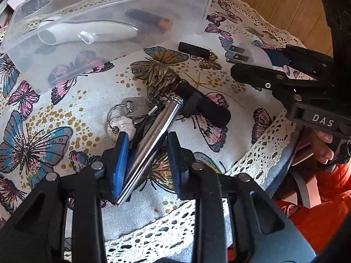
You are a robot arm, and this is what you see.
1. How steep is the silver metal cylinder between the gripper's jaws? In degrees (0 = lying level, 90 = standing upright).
1°
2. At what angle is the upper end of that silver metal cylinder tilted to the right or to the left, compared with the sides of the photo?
to the right by 29°
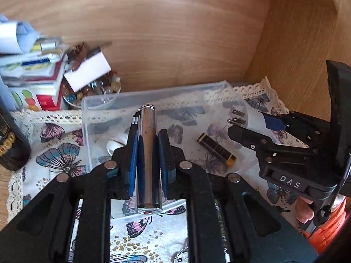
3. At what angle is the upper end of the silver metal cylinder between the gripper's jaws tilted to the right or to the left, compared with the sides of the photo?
to the left by 2°
